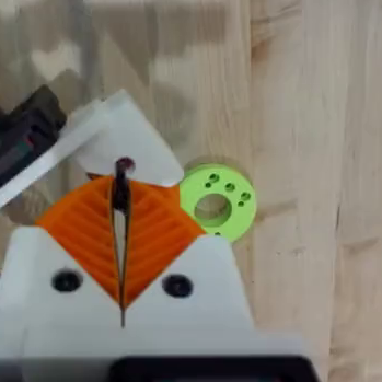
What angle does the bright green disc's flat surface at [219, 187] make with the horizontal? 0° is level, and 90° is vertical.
1 deg.

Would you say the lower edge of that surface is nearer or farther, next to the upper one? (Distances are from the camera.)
Farther.

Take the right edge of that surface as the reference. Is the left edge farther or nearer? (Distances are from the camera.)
Nearer.

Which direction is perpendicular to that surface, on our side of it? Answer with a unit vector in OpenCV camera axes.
x=0.22, y=0.40, z=-0.89

